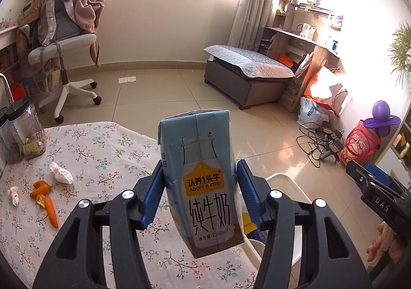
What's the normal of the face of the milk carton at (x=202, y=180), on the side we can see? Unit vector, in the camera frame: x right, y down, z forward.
(0.19, 0.07, -0.98)

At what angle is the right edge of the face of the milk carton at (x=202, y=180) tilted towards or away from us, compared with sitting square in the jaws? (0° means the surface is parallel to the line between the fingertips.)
away by 9 degrees

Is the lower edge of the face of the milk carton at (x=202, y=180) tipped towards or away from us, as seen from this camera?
away

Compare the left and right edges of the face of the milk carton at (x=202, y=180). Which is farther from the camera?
right

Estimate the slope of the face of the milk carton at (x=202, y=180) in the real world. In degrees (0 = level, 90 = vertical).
49 degrees

